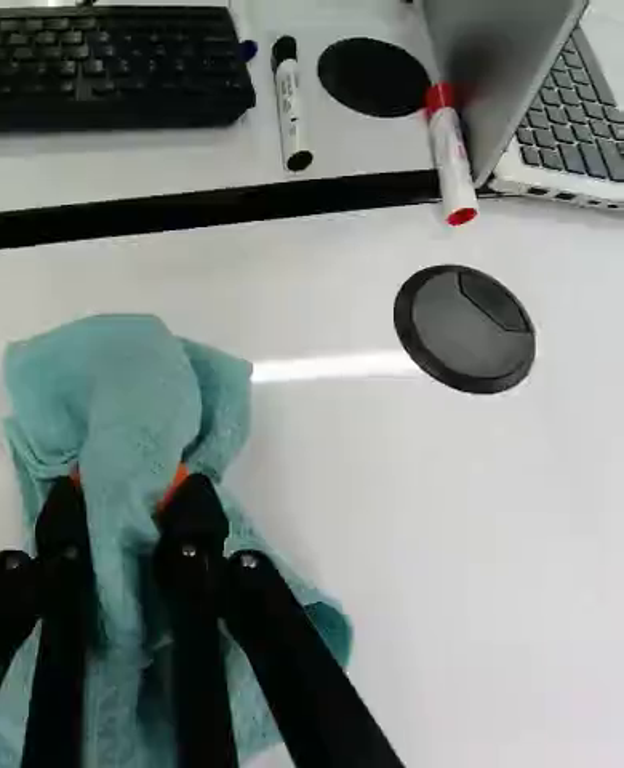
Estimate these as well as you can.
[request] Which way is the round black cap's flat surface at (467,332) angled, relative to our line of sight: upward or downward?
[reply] upward
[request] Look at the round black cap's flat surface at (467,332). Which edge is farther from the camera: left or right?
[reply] the right edge
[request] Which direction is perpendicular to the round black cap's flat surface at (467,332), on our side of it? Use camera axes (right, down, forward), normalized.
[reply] x=0.41, y=-0.31, z=-0.86
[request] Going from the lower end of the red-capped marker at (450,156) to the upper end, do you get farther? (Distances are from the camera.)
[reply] yep
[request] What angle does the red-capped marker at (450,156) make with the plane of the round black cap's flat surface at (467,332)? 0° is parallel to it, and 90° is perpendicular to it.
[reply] 0°
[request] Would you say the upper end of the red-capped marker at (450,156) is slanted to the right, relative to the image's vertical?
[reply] nope
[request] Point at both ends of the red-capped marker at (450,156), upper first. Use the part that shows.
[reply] (435,85) and (463,223)
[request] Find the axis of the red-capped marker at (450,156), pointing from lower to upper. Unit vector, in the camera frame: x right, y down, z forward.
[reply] x=-0.03, y=-0.94, z=0.33
